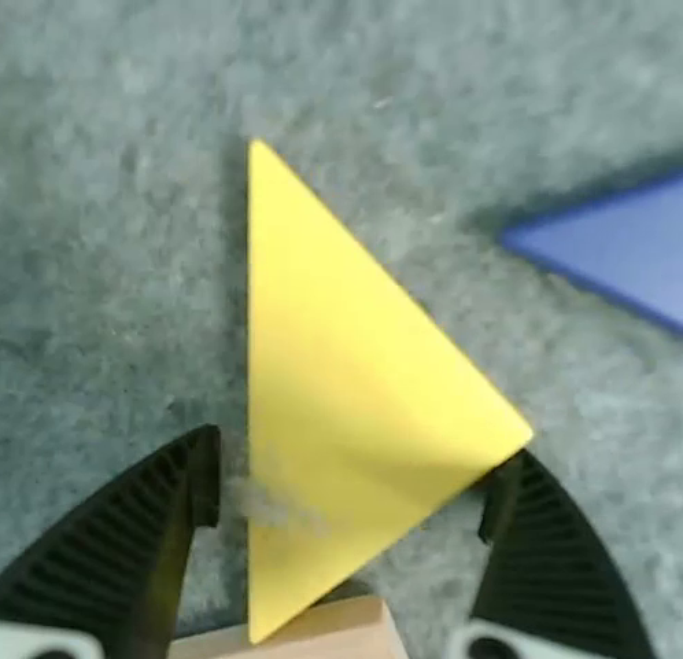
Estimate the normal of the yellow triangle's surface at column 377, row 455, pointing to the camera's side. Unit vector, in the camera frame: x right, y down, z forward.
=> x=0.04, y=0.25, z=-0.97
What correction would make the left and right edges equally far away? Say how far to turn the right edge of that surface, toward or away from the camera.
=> Turn it toward the camera by 5°
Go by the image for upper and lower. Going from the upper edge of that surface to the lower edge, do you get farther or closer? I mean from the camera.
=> Farther
